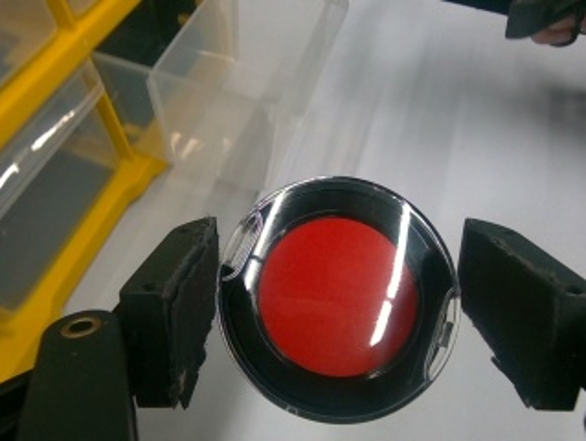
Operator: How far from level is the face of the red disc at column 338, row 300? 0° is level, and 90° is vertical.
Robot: 11°
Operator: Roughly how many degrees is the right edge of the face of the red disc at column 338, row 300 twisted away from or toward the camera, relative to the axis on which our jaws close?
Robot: Away by 4°
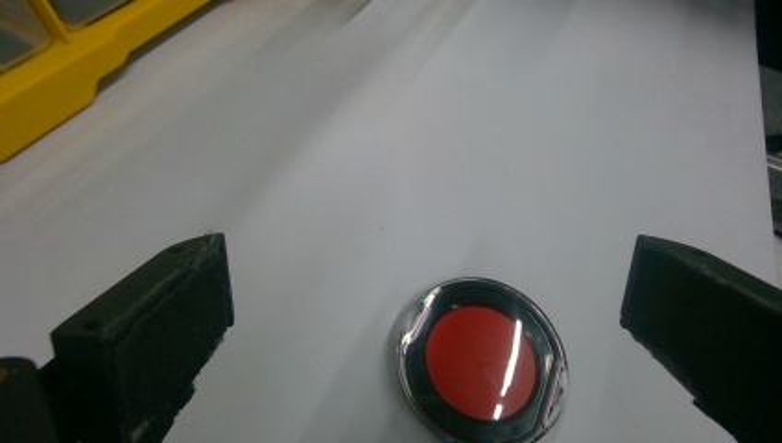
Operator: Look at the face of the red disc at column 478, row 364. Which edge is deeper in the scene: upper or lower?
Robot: Upper
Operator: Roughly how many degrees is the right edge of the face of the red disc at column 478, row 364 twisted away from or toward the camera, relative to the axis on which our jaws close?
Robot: Away by 6°
